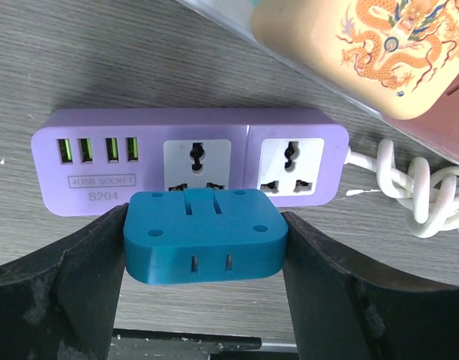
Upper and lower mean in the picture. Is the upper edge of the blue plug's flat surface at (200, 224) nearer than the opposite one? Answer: no
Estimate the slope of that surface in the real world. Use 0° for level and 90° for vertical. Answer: 89 degrees
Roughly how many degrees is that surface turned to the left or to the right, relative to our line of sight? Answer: right by 2 degrees
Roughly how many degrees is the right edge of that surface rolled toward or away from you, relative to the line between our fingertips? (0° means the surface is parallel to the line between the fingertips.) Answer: away by 2 degrees
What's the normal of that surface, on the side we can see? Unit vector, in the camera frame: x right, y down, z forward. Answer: (0.06, -0.90, -0.42)
